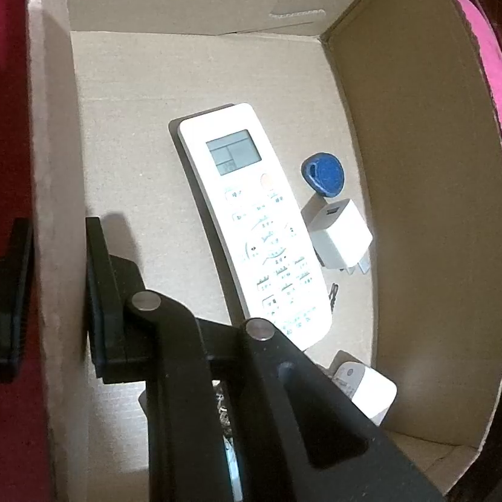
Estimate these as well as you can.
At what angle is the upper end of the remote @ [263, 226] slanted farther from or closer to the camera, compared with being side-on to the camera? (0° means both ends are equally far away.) Closer by 1 deg
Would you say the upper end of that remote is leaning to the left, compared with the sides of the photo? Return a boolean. True
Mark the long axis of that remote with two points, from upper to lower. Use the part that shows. [210, 105] and [301, 350]
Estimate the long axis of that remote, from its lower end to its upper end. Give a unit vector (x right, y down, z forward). x=-0.37, y=-0.93, z=-0.06
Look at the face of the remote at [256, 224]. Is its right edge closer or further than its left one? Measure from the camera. Further
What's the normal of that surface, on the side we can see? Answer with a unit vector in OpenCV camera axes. x=0.45, y=-0.12, z=-0.88
